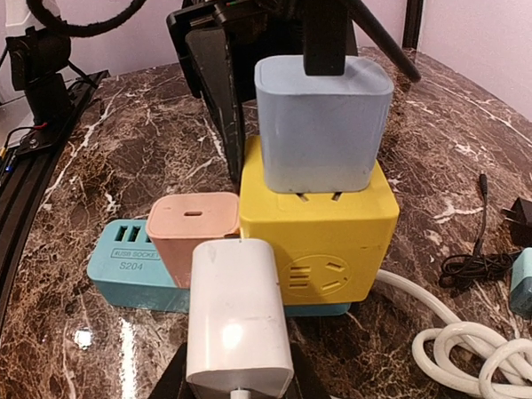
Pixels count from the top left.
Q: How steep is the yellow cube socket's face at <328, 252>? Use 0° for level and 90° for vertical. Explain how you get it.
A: Normal (right, down, forward): [0.01, 0.64, -0.77]
Up: [-0.01, -0.73, -0.69]
Result: 86 degrees
